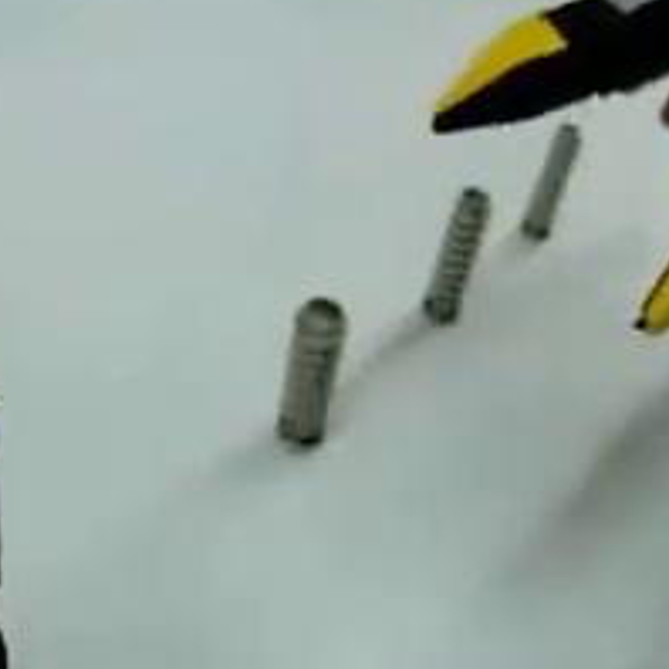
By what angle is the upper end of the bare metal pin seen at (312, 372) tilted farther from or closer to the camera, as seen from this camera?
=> Closer to the camera by 45°.
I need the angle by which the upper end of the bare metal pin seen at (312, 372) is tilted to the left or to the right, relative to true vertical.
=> To the right by 3°.
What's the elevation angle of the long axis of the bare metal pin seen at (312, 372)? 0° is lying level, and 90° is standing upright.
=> 84°.
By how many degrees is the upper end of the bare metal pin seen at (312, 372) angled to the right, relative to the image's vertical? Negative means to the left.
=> 12
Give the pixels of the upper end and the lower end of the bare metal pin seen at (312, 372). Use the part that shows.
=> (327, 299) and (296, 444)
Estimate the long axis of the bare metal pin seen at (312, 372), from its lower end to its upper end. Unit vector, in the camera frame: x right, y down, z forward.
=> (0.17, -0.73, -0.66)
